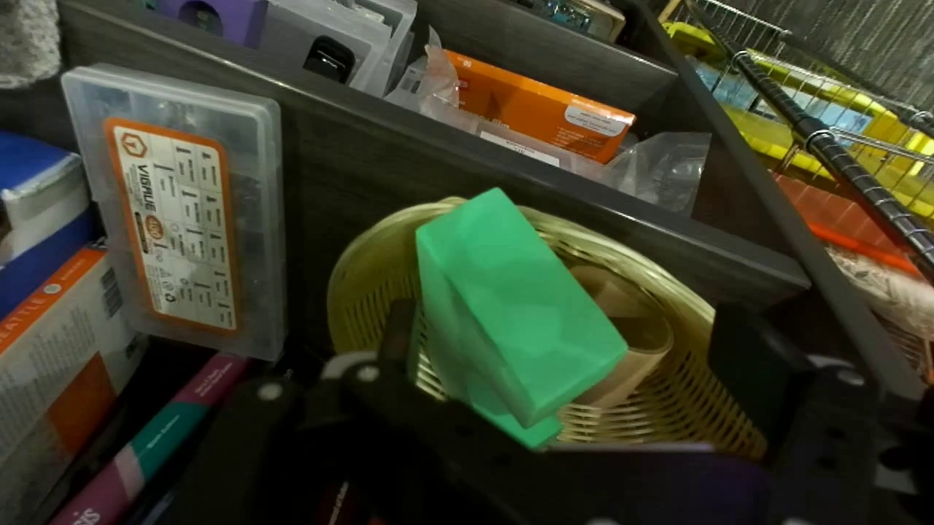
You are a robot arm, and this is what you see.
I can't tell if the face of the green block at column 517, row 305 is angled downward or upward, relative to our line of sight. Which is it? Up.
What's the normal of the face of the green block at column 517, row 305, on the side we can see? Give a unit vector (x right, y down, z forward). [-0.02, -0.49, -0.87]
